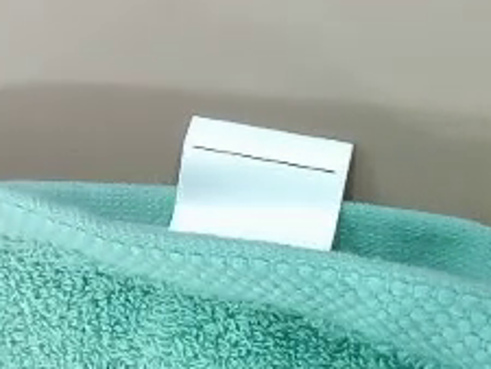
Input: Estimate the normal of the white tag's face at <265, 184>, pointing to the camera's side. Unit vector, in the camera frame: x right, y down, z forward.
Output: x=-0.26, y=-0.08, z=-0.96
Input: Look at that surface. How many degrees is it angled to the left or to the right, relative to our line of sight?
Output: 14 degrees left
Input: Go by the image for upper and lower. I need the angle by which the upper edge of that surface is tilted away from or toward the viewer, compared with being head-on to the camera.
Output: 5 degrees away
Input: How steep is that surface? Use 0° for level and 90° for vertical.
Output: 18 degrees
